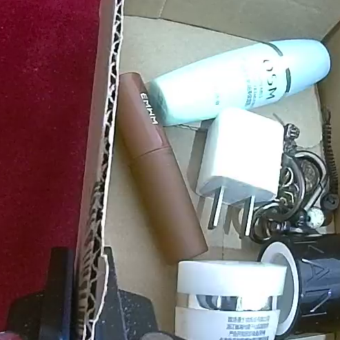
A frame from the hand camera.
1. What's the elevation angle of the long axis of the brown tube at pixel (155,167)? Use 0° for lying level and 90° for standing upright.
9 deg
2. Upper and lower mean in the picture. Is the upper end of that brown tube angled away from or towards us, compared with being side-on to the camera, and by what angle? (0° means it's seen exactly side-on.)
6 deg away from us
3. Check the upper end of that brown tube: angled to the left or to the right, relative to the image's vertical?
to the left
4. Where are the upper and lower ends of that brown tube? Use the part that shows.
(122,74) and (186,260)
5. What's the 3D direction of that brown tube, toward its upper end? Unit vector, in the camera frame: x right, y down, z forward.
x=-0.33, y=-0.94, z=0.08
